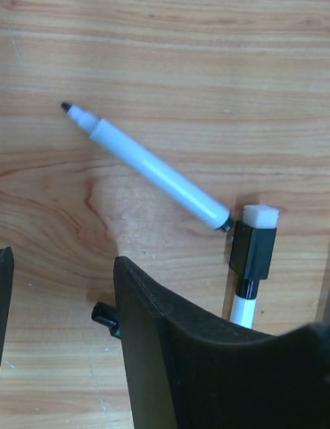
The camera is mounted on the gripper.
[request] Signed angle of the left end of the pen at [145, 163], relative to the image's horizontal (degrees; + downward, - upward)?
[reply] -36
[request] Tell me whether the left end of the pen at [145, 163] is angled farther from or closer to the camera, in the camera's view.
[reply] closer to the camera
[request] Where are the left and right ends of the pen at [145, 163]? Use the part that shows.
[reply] [61, 103] and [232, 226]
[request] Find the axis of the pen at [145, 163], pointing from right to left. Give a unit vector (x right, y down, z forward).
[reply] [-0.75, -0.55, -0.36]
